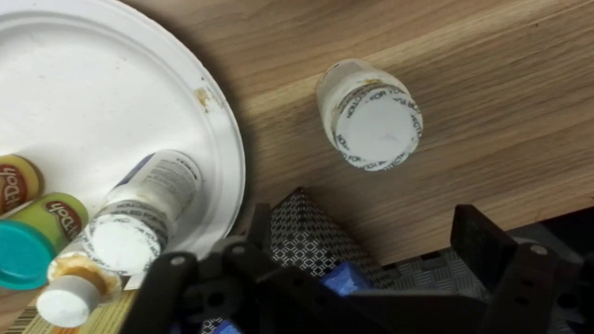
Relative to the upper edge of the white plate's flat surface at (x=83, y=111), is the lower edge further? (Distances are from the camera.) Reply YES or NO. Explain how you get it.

Normal (right, down, forward): x=0.01, y=0.42, z=-0.91
Result: YES

